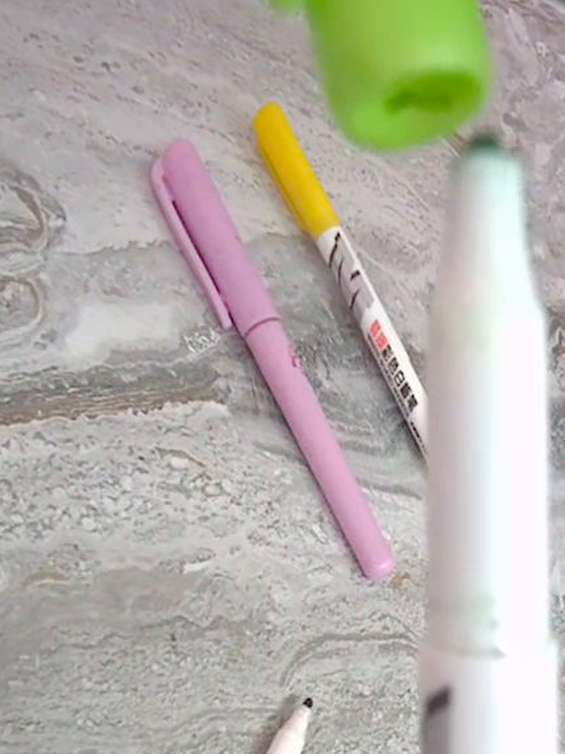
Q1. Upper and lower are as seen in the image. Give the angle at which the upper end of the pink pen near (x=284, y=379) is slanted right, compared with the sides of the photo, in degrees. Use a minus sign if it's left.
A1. -28

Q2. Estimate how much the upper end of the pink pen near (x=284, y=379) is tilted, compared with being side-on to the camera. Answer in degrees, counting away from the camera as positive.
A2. 16

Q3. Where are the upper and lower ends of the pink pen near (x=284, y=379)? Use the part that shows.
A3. (x=163, y=148) and (x=387, y=577)

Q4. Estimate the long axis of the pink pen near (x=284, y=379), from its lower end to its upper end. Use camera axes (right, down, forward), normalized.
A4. [-0.46, -0.85, 0.27]

